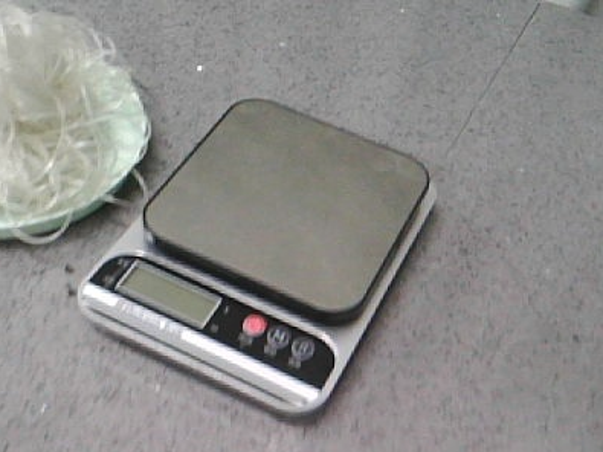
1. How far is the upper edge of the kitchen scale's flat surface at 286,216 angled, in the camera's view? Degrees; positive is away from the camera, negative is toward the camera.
44
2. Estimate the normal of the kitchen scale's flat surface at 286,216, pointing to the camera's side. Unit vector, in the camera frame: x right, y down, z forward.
x=0.14, y=-0.68, z=-0.72
